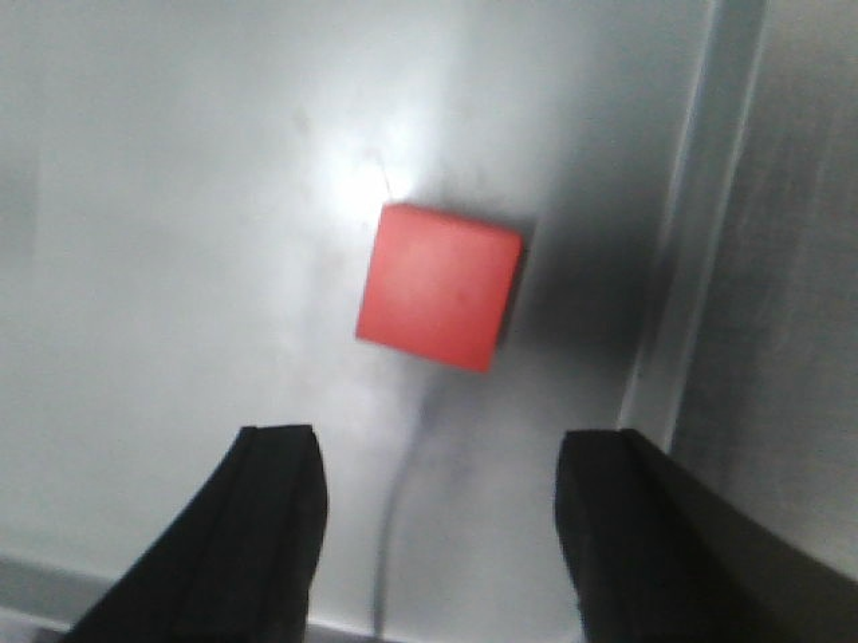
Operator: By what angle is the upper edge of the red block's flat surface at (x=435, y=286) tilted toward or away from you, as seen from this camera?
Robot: toward me by 7°
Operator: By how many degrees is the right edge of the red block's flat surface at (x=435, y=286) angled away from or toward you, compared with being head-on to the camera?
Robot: toward me by 11°
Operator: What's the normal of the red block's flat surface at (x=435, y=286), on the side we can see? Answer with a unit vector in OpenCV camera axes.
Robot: (-0.19, 0.17, -0.97)
